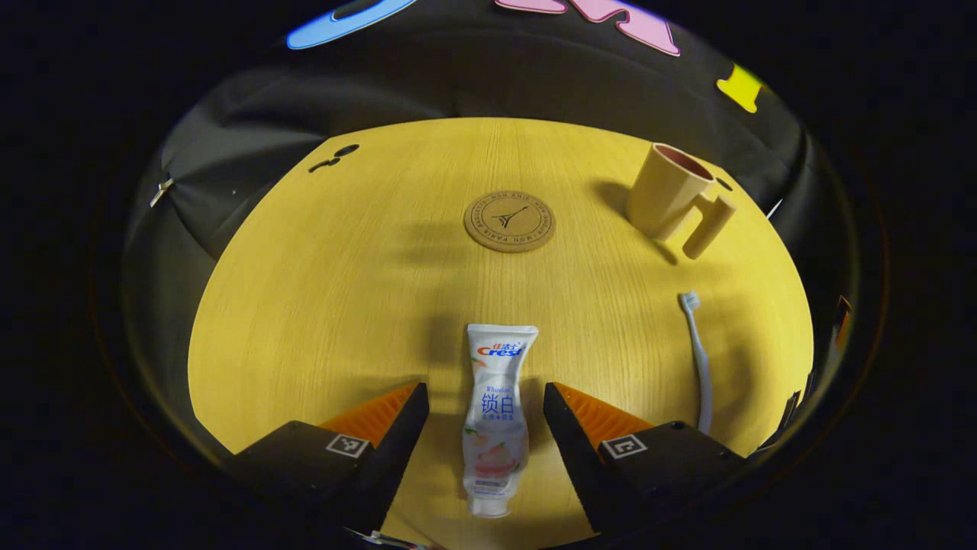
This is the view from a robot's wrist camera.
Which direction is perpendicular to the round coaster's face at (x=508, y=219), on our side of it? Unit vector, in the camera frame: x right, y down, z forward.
x=0.02, y=-0.49, z=-0.87
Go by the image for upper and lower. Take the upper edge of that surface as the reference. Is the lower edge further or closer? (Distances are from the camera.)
closer
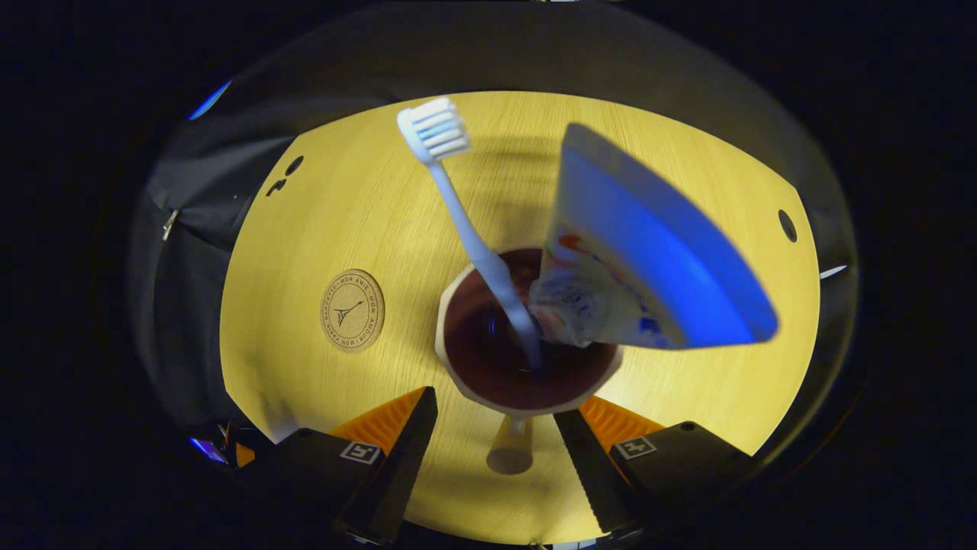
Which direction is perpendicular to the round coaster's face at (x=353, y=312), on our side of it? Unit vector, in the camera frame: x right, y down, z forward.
x=-0.19, y=-0.21, z=-0.96
